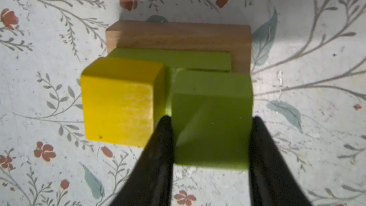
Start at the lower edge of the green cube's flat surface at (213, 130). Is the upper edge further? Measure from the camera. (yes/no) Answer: no
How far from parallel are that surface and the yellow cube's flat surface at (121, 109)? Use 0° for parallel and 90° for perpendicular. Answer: 5°
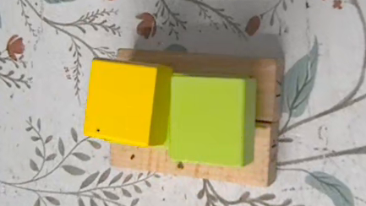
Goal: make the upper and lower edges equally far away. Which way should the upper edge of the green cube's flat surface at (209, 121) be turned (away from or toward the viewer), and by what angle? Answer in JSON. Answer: {"turn": "away", "degrees": 3}
